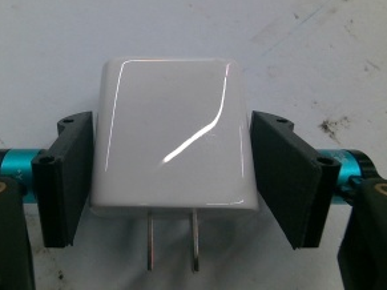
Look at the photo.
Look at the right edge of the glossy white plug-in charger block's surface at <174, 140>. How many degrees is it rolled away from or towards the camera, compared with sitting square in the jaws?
0°
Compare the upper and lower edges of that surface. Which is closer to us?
the lower edge
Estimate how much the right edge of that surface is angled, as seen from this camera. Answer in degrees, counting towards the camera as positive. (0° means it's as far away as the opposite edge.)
-5
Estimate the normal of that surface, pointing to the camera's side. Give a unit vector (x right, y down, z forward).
(0.14, -0.35, -0.93)
